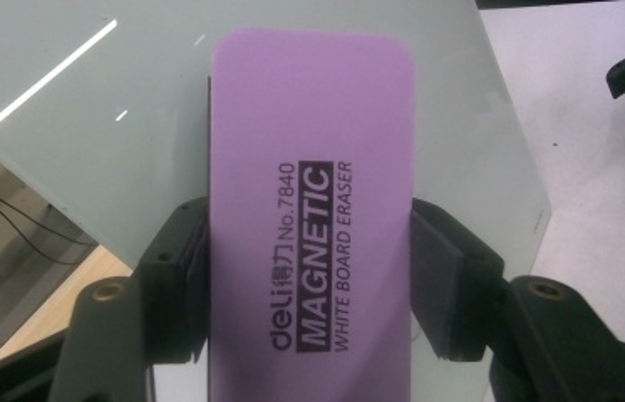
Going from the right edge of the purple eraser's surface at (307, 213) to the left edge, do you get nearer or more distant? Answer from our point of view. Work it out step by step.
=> Normal (right, down, forward): x=0.21, y=-0.03, z=-0.98
Result: Nearer.
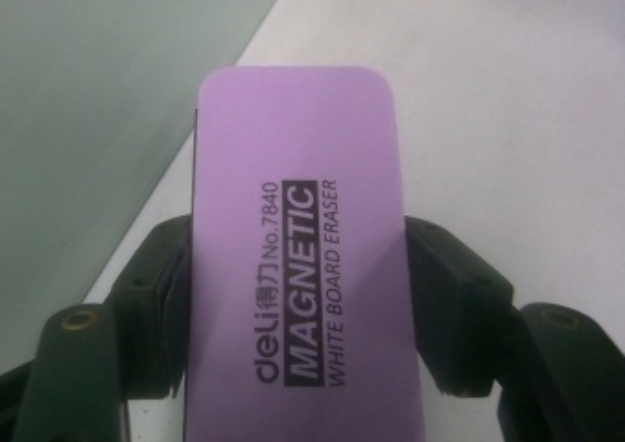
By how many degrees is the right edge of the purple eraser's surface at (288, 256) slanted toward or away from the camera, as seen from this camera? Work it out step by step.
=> Normal (right, down, forward): x=0.17, y=-0.23, z=-0.96
Result: Away from the camera by 7°.
